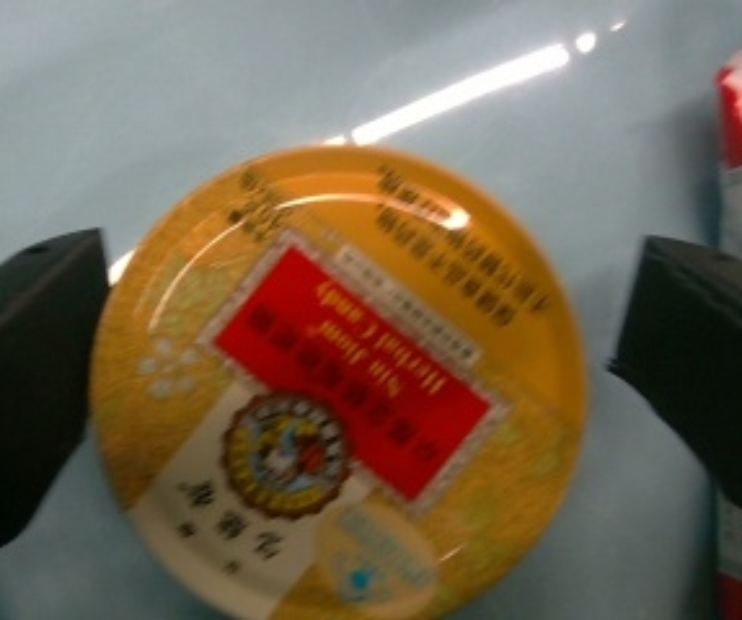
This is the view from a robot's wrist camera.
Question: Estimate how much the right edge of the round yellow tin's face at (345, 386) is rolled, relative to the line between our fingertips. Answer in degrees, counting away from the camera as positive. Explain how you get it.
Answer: Normal (right, down, forward): x=0.11, y=-0.01, z=-0.99
Line between the fingertips: x=1.00, y=0.00, z=0.07
Result: 2

